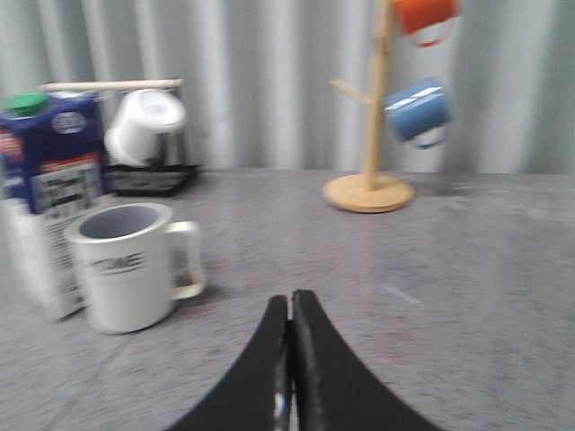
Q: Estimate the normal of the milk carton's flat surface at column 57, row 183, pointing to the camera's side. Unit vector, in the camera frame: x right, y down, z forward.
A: (0.80, 0.23, -0.55)
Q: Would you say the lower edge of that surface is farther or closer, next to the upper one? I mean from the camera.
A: Farther
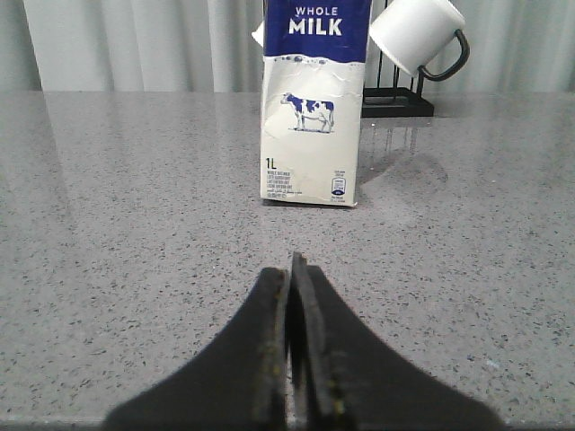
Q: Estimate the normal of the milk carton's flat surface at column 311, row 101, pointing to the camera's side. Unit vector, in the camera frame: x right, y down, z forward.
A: (-0.17, 0.43, -0.89)
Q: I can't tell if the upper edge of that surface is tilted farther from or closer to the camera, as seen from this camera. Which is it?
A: Closer
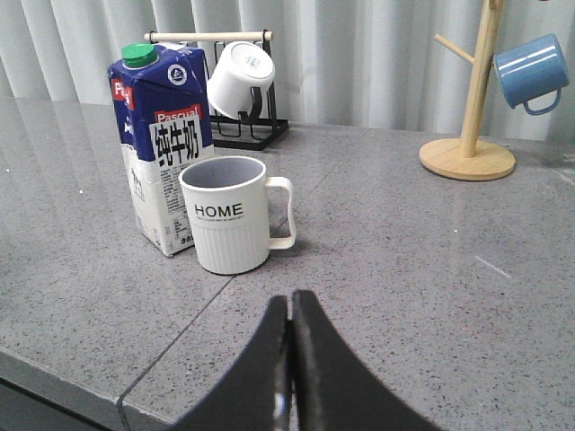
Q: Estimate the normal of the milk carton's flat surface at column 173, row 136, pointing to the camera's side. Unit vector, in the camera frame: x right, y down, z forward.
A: (0.68, 0.33, -0.65)
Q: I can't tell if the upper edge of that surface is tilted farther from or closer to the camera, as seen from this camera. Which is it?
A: Closer
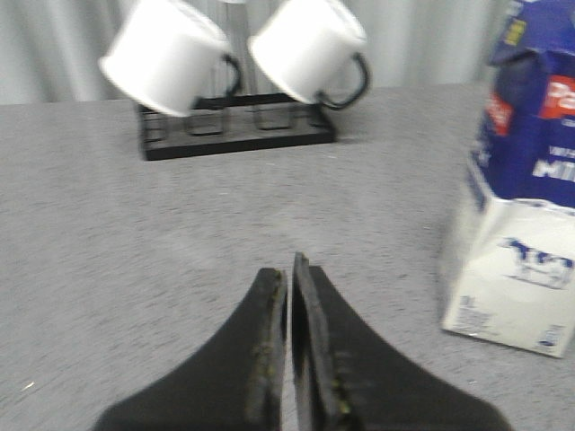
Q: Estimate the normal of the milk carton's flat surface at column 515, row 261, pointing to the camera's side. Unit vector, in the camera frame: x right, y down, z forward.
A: (-0.29, 0.59, -0.76)
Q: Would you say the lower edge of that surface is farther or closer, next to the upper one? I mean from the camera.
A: Farther
